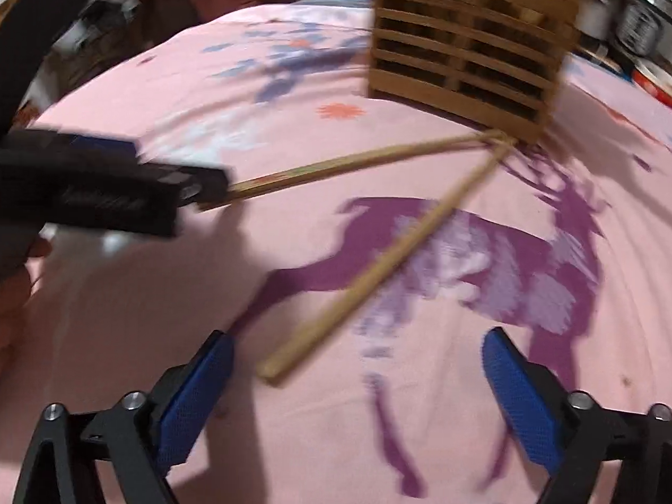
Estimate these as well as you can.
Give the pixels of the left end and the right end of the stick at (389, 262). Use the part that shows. (262, 380) and (511, 140)
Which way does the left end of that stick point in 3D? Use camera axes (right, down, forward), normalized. [-0.70, 0.58, -0.42]
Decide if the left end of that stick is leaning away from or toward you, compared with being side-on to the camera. Toward me.
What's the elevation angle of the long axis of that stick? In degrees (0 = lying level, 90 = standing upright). 1°.
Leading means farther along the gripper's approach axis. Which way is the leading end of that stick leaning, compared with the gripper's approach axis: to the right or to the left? To the right.
